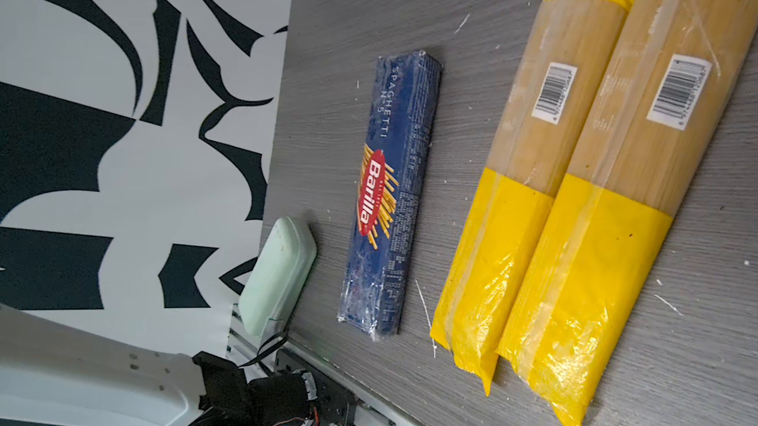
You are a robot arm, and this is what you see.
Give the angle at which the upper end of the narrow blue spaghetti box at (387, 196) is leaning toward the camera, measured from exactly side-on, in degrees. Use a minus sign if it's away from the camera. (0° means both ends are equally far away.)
-4
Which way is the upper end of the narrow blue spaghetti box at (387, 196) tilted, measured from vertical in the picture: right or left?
right
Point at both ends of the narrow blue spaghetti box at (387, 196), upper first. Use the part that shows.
(411, 47) and (365, 337)
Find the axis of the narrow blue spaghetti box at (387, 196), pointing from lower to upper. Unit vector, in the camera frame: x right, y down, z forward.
[0.17, -0.98, 0.02]
